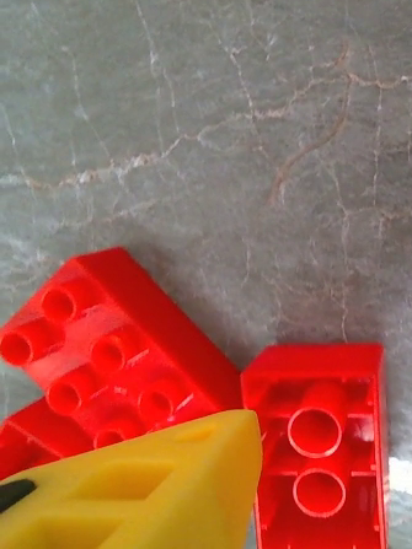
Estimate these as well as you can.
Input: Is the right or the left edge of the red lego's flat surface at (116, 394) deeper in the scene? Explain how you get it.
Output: Normal (right, down, forward): (-0.42, 0.15, -0.90)
Result: left
